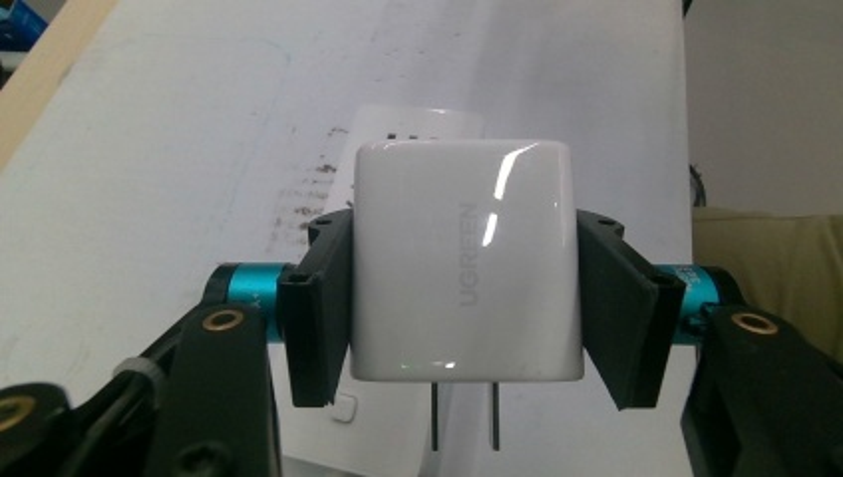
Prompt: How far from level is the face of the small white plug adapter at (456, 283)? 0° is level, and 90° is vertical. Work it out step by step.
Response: Normal (right, down, forward): (-0.17, -0.01, -0.99)
Up: (-0.11, -0.40, -0.91)
Result: 23 deg

